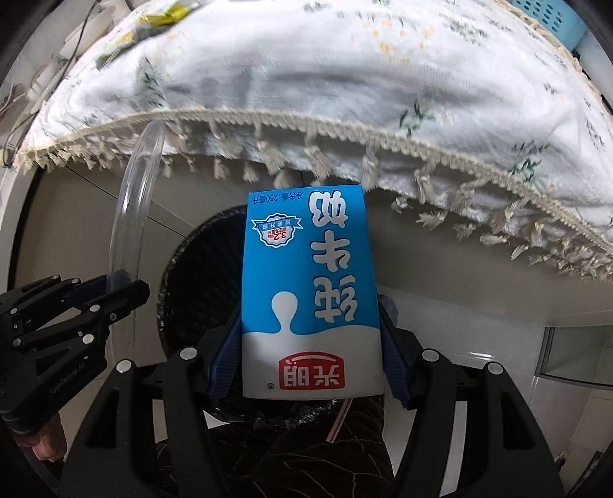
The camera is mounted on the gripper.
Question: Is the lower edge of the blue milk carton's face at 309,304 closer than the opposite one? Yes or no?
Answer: Yes.

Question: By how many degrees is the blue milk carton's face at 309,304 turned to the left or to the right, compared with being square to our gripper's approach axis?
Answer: 5° left.

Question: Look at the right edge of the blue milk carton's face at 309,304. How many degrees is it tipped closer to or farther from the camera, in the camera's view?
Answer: 4° closer.

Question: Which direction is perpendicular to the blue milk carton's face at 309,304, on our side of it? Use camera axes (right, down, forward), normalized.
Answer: x=-0.09, y=-0.37, z=-0.92

